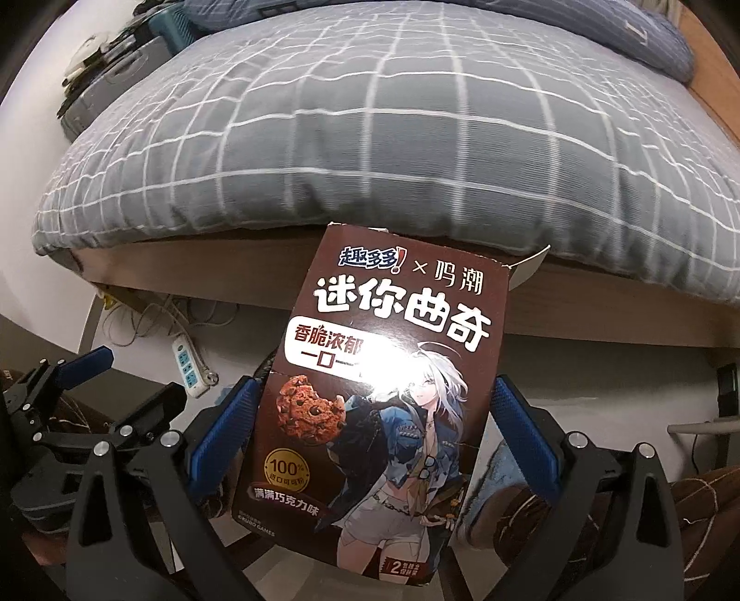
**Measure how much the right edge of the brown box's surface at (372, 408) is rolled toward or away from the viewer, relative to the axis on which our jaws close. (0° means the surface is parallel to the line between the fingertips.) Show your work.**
Normal (right, down, forward): [-0.03, -0.40, -0.92]
Line between the fingertips: [1.00, 0.00, -0.02]
Result: Toward by 1°.

